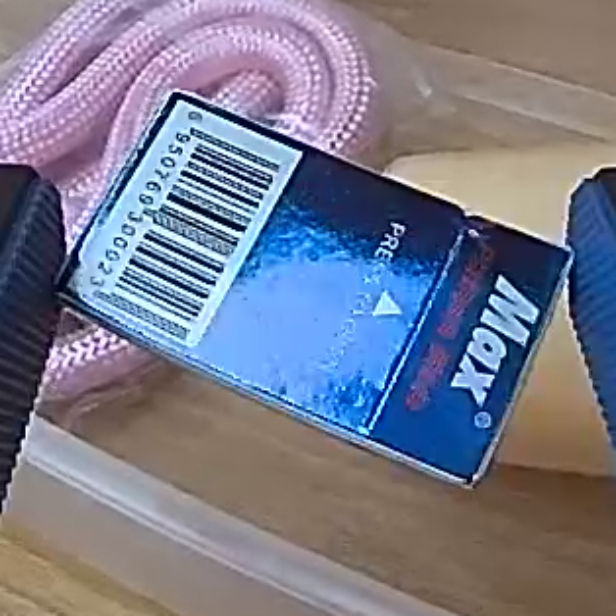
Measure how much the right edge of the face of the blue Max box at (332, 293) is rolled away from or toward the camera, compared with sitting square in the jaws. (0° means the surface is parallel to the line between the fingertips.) 0°
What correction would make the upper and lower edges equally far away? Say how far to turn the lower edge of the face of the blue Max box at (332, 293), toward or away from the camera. turn it 17° away from the camera
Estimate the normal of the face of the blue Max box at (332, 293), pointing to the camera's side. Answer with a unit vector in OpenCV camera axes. (0.00, -0.28, -0.96)
